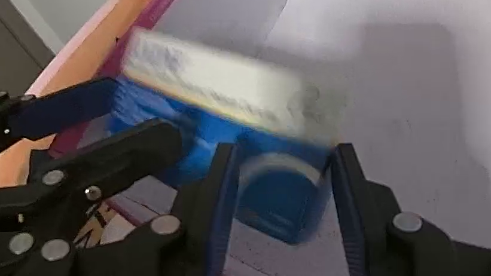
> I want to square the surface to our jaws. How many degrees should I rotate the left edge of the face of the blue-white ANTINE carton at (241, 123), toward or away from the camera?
Turn it 30 deg toward the camera.
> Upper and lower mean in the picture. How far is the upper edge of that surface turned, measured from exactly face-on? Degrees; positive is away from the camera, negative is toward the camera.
-4
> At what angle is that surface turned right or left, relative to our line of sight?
36 deg left.
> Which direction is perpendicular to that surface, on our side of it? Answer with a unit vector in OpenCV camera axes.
x=-0.58, y=0.09, z=-0.81
